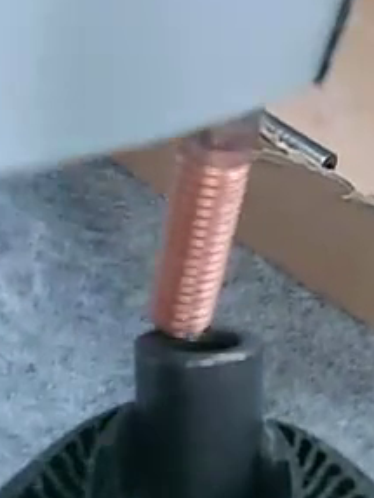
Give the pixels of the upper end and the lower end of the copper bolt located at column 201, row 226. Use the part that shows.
column 224, row 113 and column 179, row 337
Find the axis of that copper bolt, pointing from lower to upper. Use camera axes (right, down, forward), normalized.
x=0.18, y=-0.89, z=-0.43
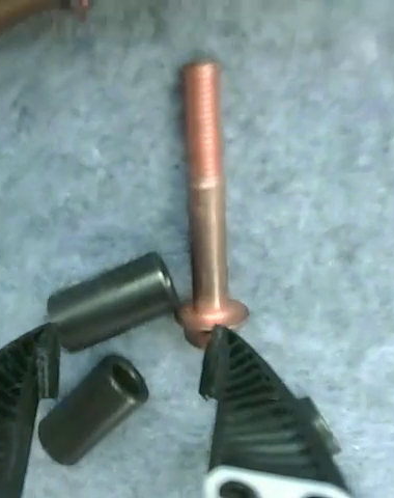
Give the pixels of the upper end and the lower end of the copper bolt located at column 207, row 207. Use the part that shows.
column 200, row 61 and column 215, row 347
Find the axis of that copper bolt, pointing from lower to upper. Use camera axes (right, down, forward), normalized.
x=-0.05, y=-0.95, z=-0.31
